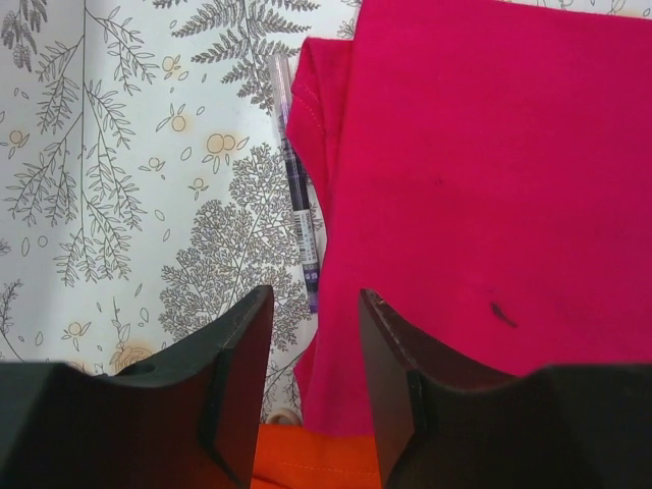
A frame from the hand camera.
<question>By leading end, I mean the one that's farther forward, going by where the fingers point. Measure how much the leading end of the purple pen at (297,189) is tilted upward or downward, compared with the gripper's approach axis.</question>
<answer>Up by 41 degrees</answer>
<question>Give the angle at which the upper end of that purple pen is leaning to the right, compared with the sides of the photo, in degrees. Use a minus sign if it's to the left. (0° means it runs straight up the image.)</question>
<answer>-11</answer>
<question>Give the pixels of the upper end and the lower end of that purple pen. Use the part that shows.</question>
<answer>(272,55) and (319,312)</answer>
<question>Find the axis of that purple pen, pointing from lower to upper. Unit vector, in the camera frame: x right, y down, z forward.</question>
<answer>x=-0.18, y=-0.98, z=-0.01</answer>
